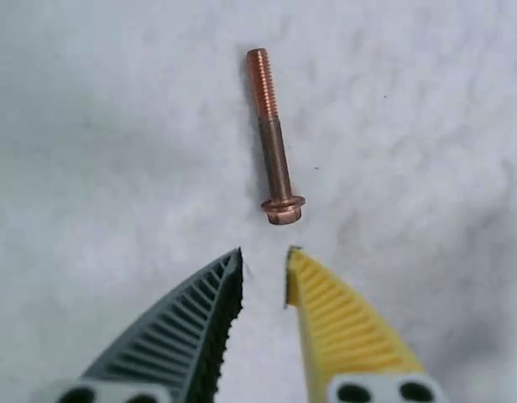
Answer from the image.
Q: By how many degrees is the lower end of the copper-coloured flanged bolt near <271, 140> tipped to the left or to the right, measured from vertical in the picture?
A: right by 11°
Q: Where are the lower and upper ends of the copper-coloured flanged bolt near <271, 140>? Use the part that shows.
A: <287, 224> and <254, 49>
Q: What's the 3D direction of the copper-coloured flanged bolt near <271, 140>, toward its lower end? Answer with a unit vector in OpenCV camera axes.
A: (0.20, 0.96, 0.20)
